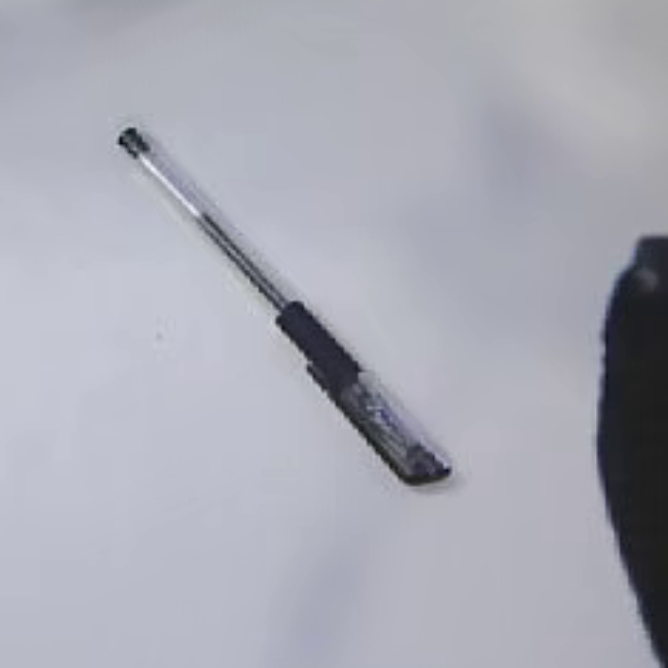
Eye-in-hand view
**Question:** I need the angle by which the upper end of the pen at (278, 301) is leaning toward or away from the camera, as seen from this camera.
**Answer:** Away by 20 degrees.

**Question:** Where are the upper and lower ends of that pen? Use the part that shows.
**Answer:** (127, 128) and (438, 484)

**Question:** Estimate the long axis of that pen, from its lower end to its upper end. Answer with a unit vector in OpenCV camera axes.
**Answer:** [-0.65, -0.71, 0.29]

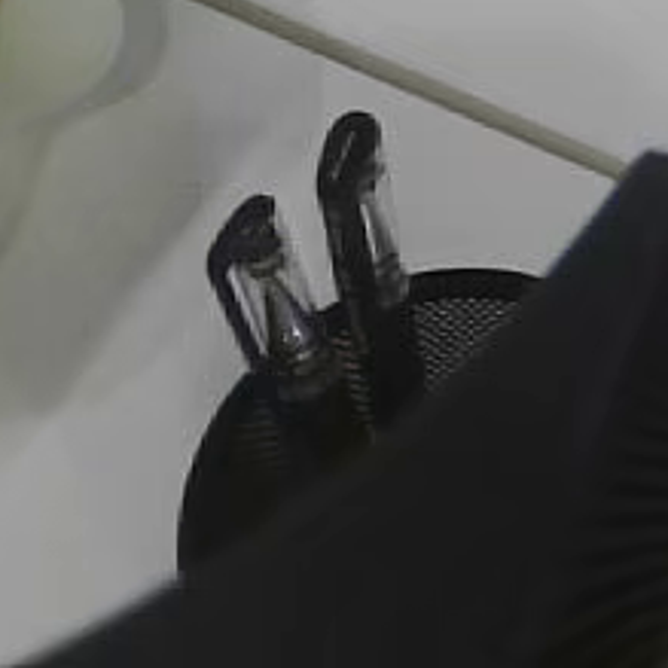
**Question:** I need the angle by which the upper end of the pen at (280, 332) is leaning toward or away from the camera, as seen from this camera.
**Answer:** Toward by 41 degrees.

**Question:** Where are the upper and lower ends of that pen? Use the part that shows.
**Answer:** (226, 207) and (336, 460)

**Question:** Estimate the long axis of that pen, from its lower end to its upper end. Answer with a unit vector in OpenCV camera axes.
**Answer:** [-0.31, -0.69, -0.66]

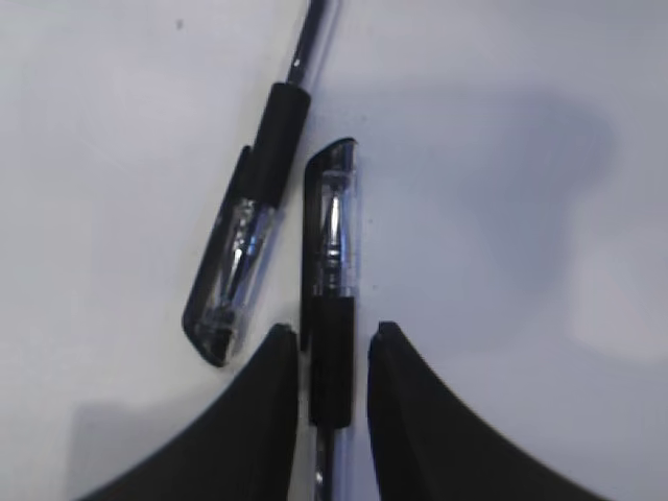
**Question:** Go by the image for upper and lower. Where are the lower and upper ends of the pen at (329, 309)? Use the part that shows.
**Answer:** (328, 500) and (331, 138)

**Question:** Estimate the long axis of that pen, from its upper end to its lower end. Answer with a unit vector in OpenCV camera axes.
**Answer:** [-0.01, 1.00, -0.07]

